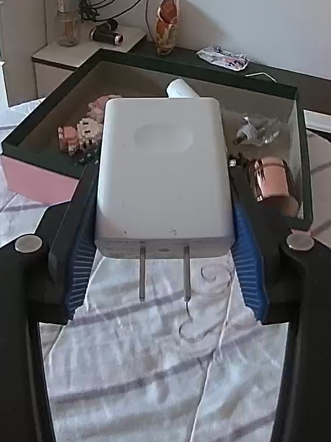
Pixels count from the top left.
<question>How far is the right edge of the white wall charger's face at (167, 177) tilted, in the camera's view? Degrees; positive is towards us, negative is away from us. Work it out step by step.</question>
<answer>Normal (right, down, forward): (0.04, -0.29, -0.96)
Result: -3</answer>
